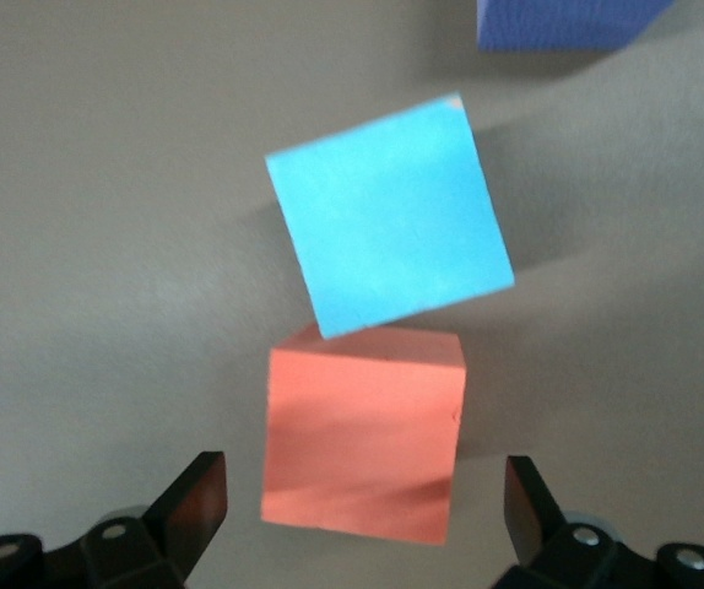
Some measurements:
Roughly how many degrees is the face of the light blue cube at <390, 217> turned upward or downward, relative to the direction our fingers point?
Downward by 2°.
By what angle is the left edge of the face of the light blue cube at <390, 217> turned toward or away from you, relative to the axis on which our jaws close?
Away from me by 4°.
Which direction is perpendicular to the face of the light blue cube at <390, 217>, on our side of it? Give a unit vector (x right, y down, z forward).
(-0.16, 0.11, -0.98)
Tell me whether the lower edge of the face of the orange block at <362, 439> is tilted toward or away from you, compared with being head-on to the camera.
Away from me.
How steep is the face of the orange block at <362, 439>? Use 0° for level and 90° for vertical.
1°.
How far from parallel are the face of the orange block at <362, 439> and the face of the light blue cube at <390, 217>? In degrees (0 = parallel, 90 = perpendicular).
0°.
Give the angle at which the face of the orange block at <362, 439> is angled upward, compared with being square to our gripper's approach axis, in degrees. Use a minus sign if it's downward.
-2
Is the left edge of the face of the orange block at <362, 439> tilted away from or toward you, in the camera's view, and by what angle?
Away from me by 8°.
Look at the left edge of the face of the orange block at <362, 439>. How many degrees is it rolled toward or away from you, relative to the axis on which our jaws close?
Away from me by 4°.
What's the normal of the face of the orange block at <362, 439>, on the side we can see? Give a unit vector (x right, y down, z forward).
(-0.15, 0.11, -0.98)
